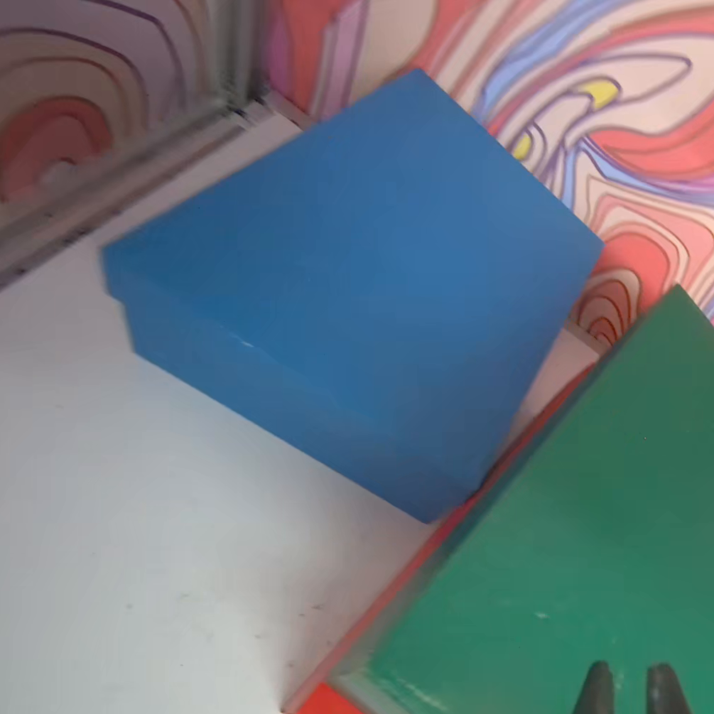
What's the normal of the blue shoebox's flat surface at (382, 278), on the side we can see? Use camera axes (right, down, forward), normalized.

x=0.20, y=-0.48, z=-0.86

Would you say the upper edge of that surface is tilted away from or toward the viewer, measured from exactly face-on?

Away from the viewer

